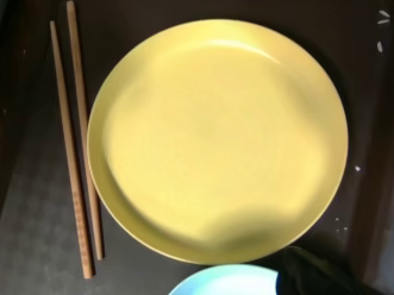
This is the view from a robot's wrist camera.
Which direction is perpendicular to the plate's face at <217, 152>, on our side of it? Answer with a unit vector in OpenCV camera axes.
[-0.11, -0.14, -0.98]
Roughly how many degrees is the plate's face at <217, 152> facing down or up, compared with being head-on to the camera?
7 deg up.
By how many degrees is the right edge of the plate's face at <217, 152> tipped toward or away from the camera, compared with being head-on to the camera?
4 deg toward the camera.
